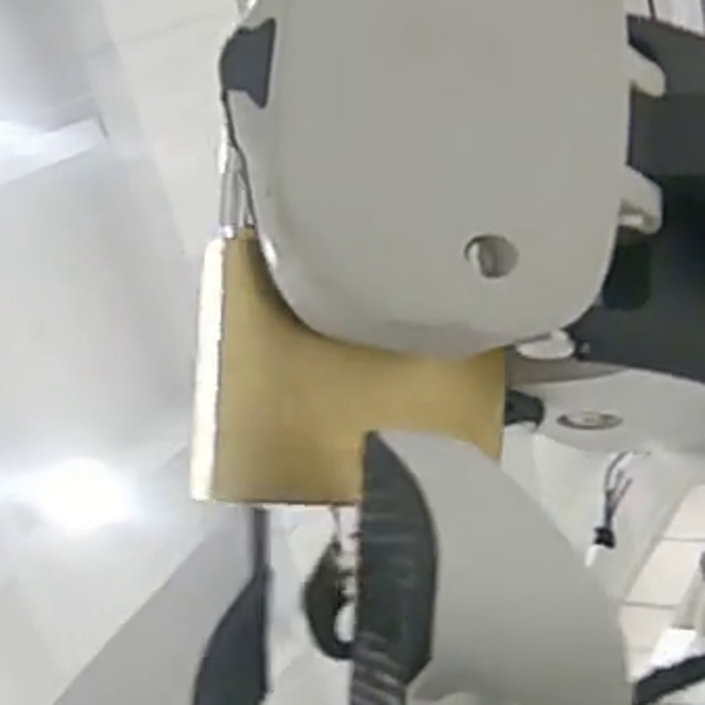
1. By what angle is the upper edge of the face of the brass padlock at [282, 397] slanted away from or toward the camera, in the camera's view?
toward the camera by 5°
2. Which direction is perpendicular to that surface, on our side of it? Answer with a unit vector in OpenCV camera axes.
[0.05, 0.05, -1.00]
